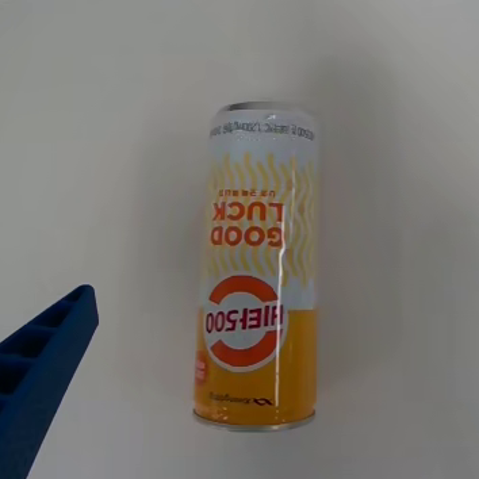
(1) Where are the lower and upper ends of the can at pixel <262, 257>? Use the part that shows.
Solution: <252, 430> and <270, 102>
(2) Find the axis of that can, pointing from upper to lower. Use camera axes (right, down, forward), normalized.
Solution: (-0.06, 1.00, -0.05)
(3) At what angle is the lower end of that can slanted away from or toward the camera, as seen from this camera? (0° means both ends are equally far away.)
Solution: 2 degrees toward the camera.
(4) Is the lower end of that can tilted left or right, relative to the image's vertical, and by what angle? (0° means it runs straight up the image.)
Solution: 3 degrees left.
